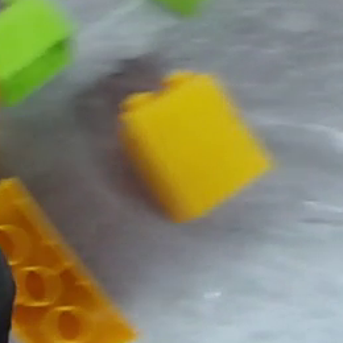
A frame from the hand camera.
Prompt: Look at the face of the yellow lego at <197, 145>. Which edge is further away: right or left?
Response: Right

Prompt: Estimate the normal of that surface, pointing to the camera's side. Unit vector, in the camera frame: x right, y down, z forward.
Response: x=0.16, y=-0.12, z=-0.98

